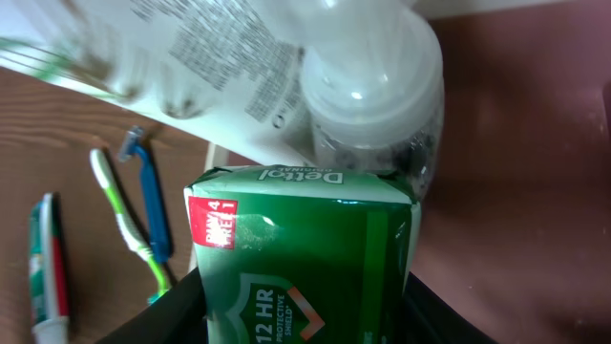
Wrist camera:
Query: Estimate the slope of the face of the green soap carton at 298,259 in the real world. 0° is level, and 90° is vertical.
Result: 29°
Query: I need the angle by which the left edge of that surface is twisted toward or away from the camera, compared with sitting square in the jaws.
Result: 6° away
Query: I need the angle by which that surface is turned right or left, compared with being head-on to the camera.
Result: 8° left
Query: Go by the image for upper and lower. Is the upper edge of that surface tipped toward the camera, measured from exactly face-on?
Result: yes
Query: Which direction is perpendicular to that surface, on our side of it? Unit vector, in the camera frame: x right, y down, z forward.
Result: [-0.10, 0.19, -0.98]
